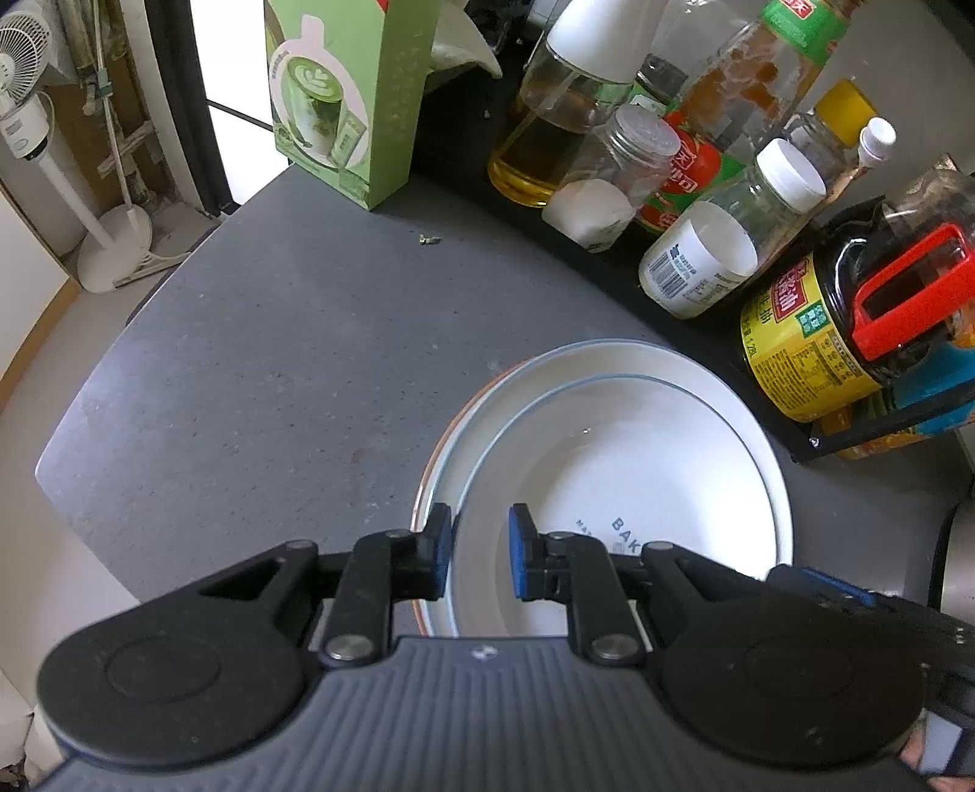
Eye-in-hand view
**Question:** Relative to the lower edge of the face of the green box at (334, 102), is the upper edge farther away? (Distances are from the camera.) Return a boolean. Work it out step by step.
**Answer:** Normal (right, down, forward): [-0.56, 0.73, -0.39]
Result: False

